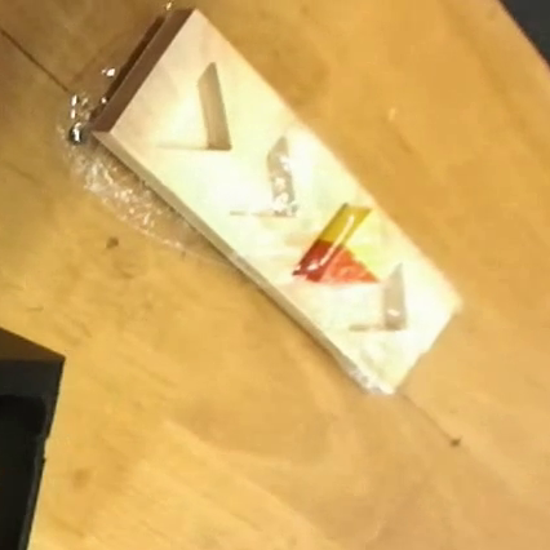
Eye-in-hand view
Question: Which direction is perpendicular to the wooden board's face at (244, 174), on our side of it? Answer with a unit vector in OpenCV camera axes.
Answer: x=0.68, y=0.24, z=-0.70

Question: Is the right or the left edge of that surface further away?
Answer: right

